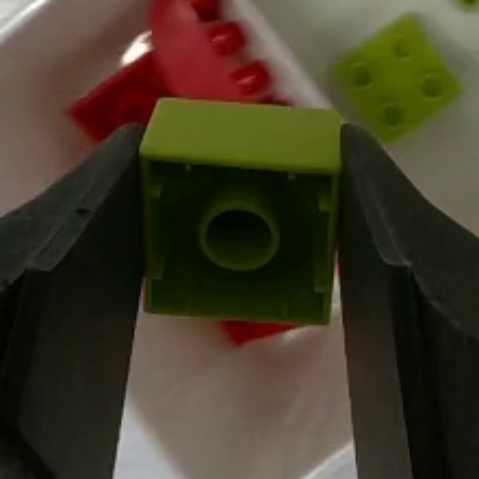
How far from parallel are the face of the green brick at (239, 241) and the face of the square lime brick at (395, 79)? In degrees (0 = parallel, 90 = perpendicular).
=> 20 degrees.
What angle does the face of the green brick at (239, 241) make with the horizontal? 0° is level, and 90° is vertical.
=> 17 degrees.
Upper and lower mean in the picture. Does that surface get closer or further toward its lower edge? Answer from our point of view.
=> Further.
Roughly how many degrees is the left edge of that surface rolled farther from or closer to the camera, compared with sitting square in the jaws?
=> 3 degrees farther from the camera.
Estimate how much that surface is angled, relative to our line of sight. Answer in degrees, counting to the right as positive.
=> -6
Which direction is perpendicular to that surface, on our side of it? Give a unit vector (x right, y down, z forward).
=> x=-0.09, y=0.52, z=-0.85
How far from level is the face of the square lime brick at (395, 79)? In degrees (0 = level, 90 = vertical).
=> 3 degrees.
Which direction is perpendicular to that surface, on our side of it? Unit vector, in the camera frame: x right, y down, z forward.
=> x=-0.11, y=0.20, z=-0.97
